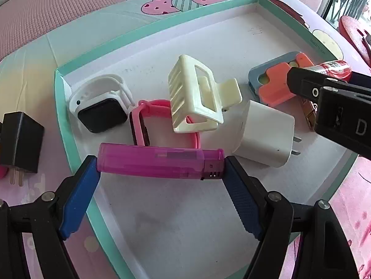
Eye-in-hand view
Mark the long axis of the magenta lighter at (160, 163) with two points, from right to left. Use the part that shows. (224, 166) and (97, 155)
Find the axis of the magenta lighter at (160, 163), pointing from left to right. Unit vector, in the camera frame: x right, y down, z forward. [0.99, 0.08, 0.11]
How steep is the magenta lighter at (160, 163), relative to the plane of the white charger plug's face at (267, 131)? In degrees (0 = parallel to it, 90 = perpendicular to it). 5°.
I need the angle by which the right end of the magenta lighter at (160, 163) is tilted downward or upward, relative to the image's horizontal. 5° down.
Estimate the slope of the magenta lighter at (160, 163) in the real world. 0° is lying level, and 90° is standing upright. 6°.
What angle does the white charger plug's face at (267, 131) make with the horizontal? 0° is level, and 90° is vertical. 1°.
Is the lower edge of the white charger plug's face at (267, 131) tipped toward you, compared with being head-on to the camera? Yep.
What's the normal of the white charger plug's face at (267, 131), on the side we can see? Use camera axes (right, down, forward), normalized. [0.04, -0.34, -0.94]
